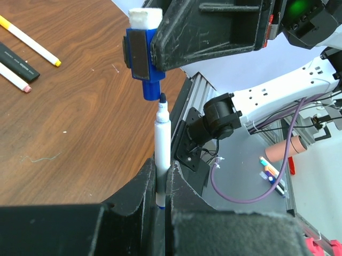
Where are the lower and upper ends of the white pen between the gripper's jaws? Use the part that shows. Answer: (x=161, y=208) and (x=163, y=93)
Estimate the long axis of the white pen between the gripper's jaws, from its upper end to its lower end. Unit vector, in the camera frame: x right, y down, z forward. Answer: x=-0.04, y=0.91, z=0.42
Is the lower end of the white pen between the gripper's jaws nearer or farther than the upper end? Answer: Farther.
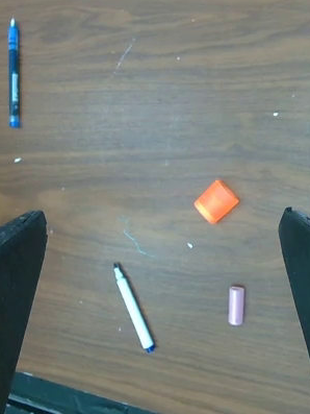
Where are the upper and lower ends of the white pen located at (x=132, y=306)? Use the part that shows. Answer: (x=114, y=263) and (x=151, y=352)
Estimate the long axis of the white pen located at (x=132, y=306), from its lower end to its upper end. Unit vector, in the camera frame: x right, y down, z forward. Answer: x=-0.41, y=-0.90, z=0.14
